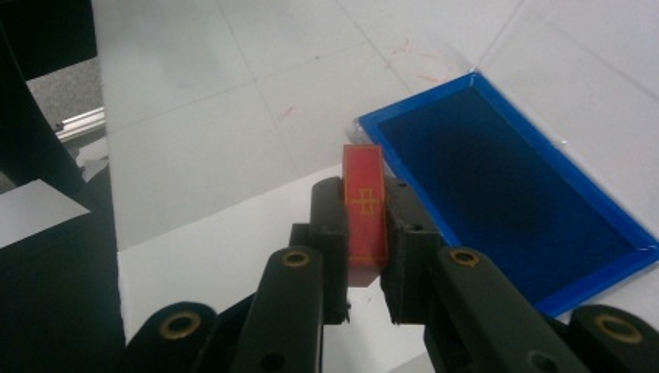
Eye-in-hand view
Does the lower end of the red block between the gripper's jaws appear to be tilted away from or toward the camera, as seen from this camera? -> toward the camera
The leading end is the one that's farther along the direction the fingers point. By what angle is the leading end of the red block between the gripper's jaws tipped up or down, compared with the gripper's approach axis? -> up by 47°
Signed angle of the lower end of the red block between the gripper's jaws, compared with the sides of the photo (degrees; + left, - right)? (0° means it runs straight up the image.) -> -2
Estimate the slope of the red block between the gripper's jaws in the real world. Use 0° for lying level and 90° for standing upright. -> 5°
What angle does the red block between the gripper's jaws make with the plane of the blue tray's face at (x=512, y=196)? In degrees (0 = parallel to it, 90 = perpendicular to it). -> 6°
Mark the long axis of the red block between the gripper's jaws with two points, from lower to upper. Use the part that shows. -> (x=368, y=286) and (x=362, y=144)
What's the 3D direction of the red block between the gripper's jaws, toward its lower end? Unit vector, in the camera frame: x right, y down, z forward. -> (-0.01, 0.91, -0.42)
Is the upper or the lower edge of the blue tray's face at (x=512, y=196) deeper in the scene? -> the upper edge
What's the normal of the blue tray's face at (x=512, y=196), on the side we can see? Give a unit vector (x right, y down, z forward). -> (-0.08, -0.50, -0.86)
